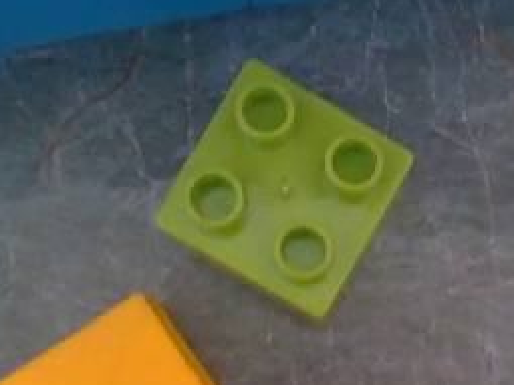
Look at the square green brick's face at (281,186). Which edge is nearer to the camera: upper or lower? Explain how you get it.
Normal (right, down, forward): x=-0.06, y=-0.26, z=-0.96
Result: The lower edge.
